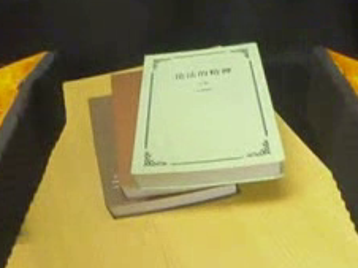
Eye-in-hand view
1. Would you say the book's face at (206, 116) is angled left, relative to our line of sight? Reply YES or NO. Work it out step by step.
Normal (right, down, forward): (-0.28, -0.64, -0.72)
Result: YES
